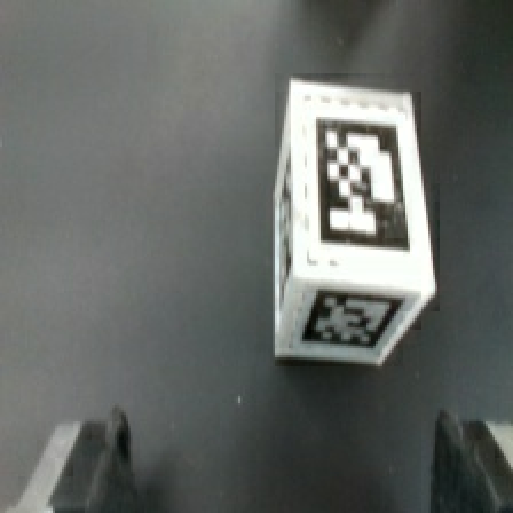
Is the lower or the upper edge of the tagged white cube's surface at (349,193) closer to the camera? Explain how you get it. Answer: Normal (right, down, forward): x=0.08, y=-0.44, z=-0.89
Result: lower
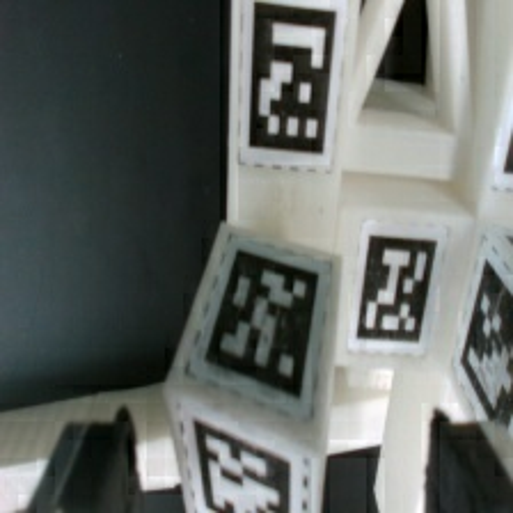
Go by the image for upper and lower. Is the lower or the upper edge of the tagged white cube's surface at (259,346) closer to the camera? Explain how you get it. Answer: Normal (right, down, forward): x=-0.07, y=-0.73, z=-0.68
Result: lower
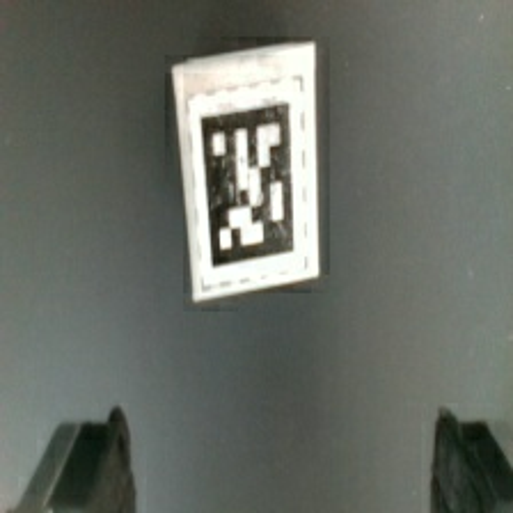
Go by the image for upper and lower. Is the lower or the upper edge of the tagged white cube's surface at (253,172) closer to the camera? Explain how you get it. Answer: Normal (right, down, forward): x=0.05, y=0.30, z=-0.95
Result: upper
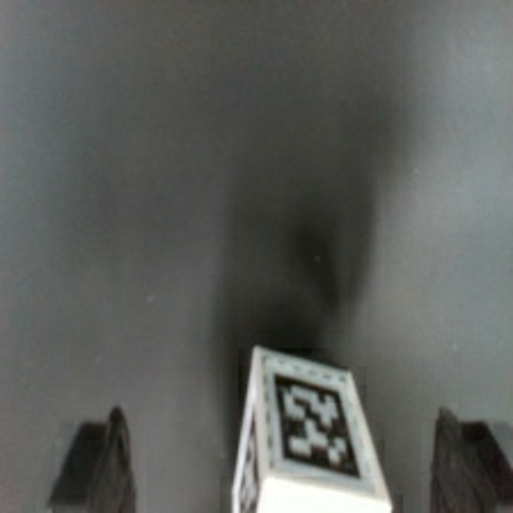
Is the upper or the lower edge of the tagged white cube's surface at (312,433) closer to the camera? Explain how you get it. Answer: Normal (right, down, forward): x=0.21, y=-0.90, z=-0.38
Result: lower
